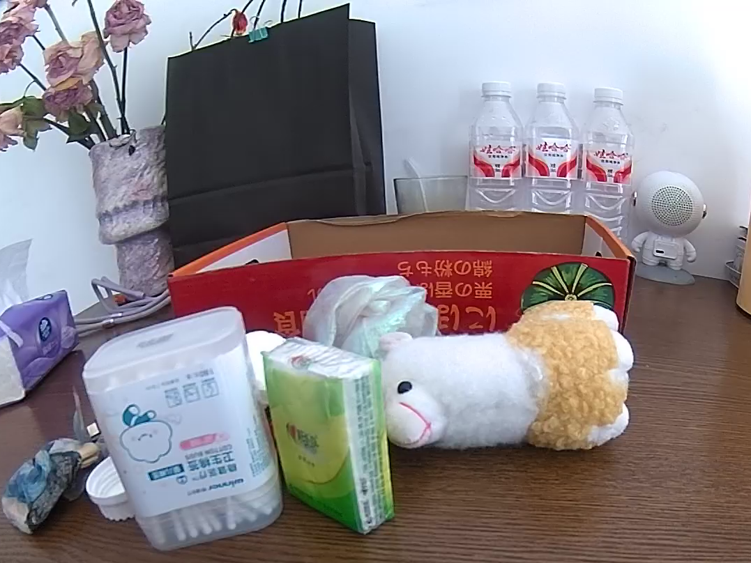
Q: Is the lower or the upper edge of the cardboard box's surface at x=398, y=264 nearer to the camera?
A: upper
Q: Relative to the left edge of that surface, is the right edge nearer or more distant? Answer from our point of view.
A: nearer
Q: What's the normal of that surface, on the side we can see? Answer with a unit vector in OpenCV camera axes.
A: [-0.23, 0.31, -0.92]
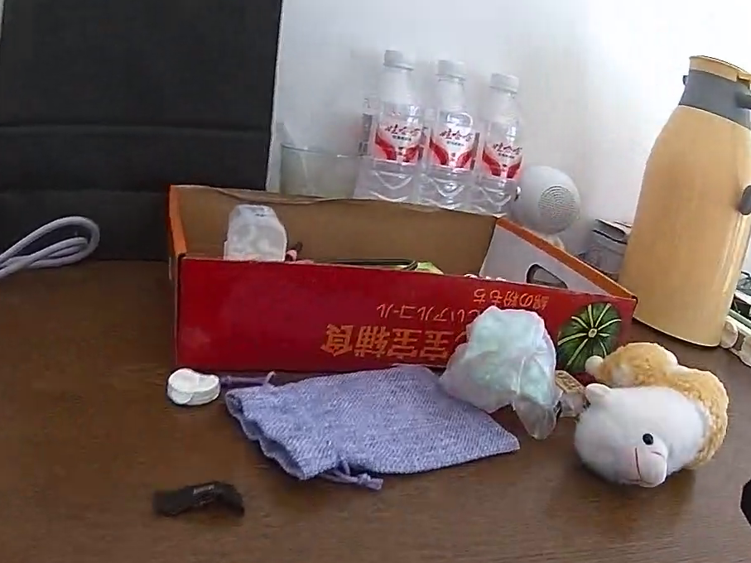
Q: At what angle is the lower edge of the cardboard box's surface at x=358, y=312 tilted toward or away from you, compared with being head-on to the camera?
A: away by 26 deg
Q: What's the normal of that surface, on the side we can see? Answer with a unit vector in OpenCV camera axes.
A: [0.31, 0.37, -0.87]
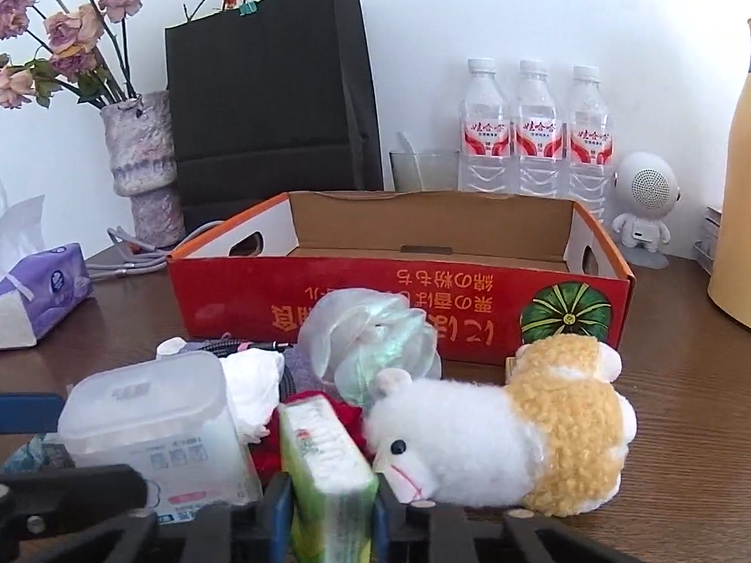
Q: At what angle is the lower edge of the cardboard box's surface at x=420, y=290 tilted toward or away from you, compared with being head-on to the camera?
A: away by 26 deg
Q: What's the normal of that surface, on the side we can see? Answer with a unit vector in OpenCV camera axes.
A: [-0.24, 0.42, -0.88]
